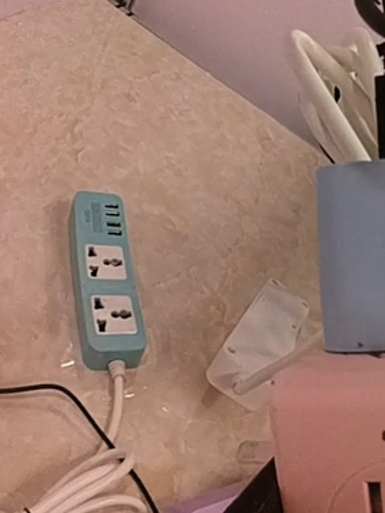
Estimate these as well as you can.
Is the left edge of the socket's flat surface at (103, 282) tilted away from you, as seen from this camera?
no
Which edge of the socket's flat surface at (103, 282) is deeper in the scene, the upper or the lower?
the upper edge
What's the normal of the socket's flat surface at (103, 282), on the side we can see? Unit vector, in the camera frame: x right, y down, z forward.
[0.32, -0.61, -0.73]
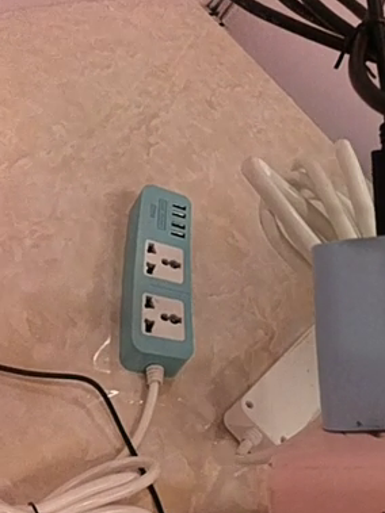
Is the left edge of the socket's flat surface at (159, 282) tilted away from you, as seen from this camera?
no
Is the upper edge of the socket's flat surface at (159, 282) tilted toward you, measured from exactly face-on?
no
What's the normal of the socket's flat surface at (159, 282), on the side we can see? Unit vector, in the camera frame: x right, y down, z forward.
[0.41, -0.56, -0.72]
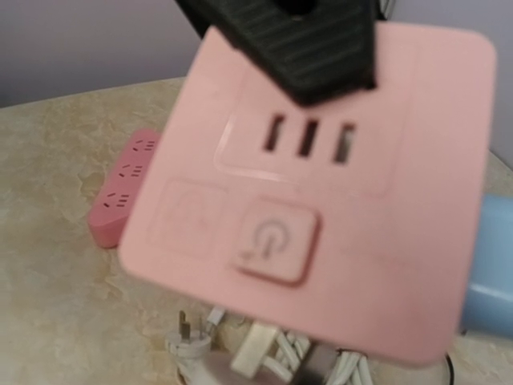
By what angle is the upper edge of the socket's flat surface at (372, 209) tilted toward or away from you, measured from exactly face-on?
away from me by 16°
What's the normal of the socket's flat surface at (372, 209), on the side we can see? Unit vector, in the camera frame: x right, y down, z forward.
[-0.28, -0.31, -0.91]
